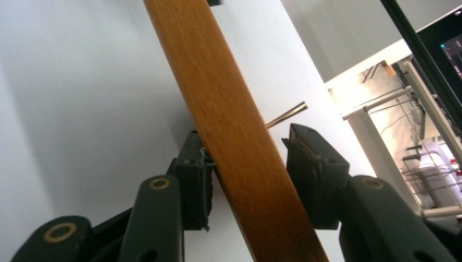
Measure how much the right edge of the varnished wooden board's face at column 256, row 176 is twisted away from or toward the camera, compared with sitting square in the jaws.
Away by 2 deg.
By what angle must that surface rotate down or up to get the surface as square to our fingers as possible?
Turn it down by 31 deg.
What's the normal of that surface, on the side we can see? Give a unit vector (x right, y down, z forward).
(0.04, -0.22, -0.97)
